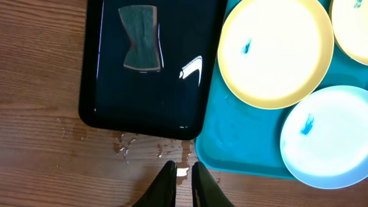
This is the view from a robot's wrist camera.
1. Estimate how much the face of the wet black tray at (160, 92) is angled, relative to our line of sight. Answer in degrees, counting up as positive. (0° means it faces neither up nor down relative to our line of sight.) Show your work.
Normal (right, down, forward): [0.06, 0.20, -0.98]
Result: -8
